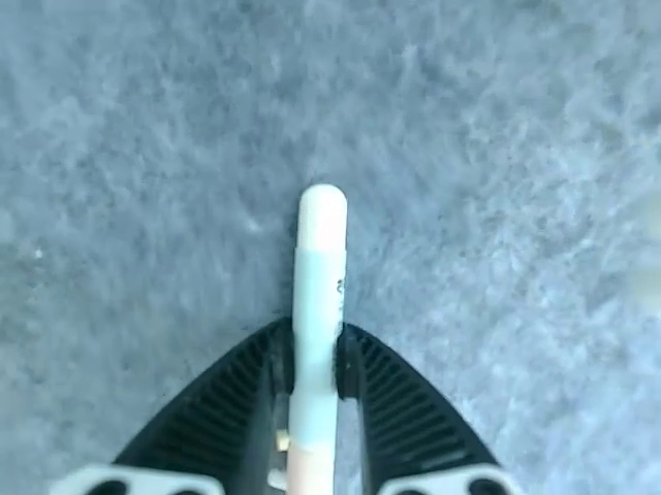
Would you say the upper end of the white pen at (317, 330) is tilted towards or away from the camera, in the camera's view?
Towards the camera
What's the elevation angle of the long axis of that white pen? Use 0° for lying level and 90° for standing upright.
4°
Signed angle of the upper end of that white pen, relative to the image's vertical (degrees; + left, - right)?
-3
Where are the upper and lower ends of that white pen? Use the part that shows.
(325, 184) and (307, 494)
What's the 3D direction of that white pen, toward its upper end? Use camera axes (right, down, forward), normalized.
(0.06, -0.98, -0.18)
